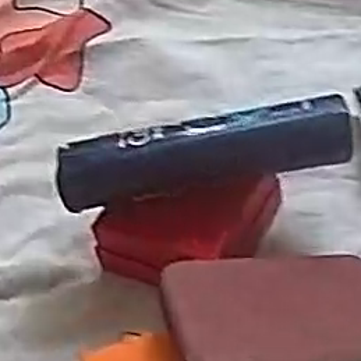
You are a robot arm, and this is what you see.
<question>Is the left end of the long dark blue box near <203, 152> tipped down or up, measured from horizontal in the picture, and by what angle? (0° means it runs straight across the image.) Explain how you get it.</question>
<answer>Ends: left <55, 181>; right <352, 127>
Result: 10° down.</answer>
